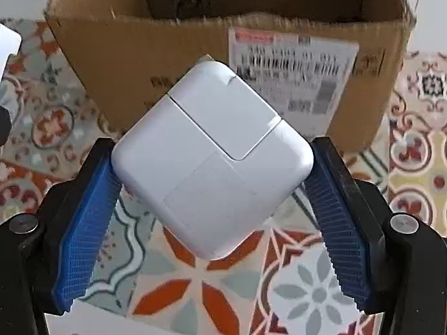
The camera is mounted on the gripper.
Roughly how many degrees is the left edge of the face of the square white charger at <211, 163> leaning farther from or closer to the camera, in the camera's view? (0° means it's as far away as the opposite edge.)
farther by 4 degrees

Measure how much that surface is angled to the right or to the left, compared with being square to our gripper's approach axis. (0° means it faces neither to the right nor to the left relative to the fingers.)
left by 4 degrees

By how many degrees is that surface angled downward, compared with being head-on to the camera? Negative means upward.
3

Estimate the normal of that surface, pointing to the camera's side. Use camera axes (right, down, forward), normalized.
(-0.04, 0.06, -1.00)

